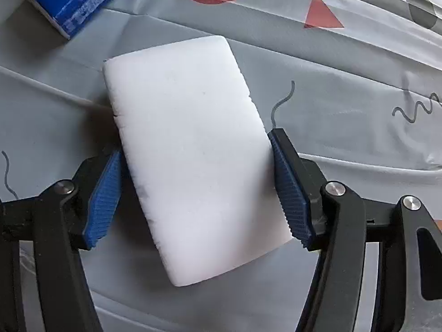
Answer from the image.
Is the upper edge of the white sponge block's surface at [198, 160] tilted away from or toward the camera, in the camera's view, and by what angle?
away from the camera by 2 deg
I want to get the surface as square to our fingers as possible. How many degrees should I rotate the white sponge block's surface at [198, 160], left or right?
turn it left by 8 deg
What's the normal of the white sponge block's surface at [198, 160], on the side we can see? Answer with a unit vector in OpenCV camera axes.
[0.19, -0.01, -0.98]
